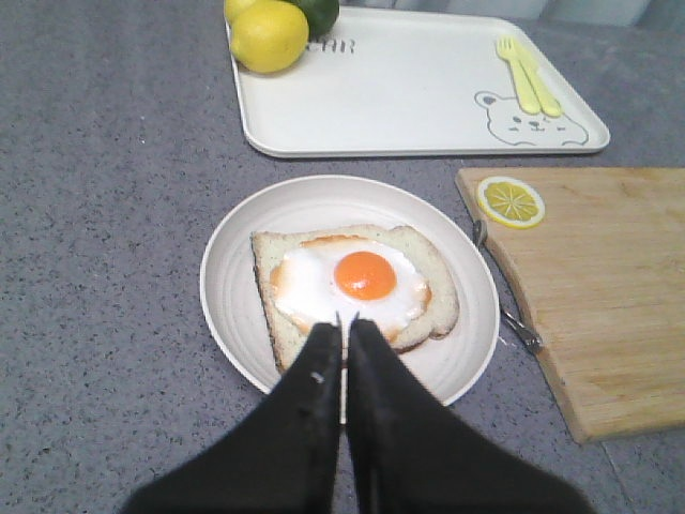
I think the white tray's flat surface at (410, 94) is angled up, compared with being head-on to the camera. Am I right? yes
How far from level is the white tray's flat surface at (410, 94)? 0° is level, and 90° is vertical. 0°
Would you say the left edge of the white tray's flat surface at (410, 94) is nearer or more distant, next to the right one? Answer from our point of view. nearer
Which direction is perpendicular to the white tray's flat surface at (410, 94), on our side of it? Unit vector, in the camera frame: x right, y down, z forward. [0.17, -0.61, -0.77]
